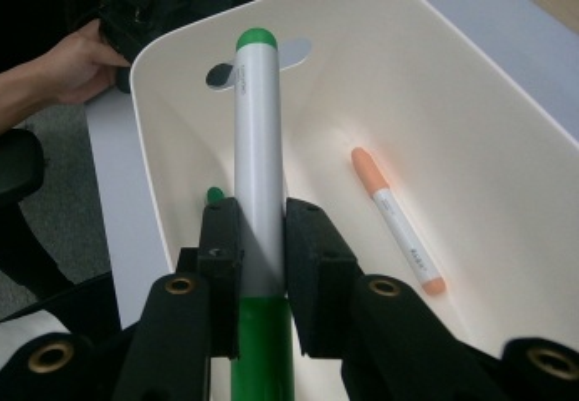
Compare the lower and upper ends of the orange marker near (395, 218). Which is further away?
Upper
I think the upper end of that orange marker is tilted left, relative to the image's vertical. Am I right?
Yes
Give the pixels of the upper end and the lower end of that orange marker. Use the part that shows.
(355, 149) and (439, 294)
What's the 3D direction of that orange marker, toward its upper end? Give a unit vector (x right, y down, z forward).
(-0.36, -0.84, 0.39)
